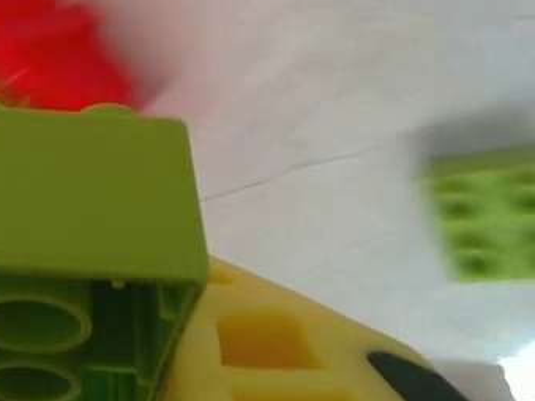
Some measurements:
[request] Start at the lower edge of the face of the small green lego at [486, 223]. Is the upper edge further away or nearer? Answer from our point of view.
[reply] Nearer
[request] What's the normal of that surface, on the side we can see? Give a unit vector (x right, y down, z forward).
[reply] (-0.27, 0.34, -0.90)
